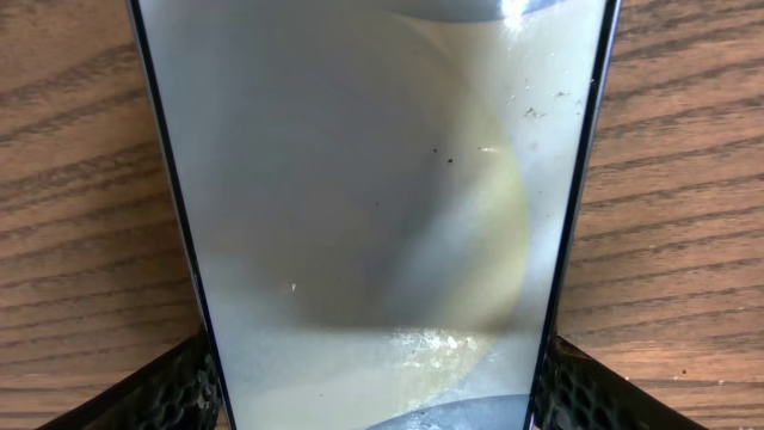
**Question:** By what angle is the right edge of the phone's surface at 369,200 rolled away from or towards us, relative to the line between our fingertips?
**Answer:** Towards us by 2°.

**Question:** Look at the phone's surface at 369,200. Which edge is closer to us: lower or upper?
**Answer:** The upper edge.

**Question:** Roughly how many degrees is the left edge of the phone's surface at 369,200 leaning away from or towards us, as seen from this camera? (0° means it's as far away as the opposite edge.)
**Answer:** Away from us by 4°.

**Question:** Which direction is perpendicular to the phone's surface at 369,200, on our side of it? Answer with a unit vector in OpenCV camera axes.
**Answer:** [-0.04, 0.40, -0.91]

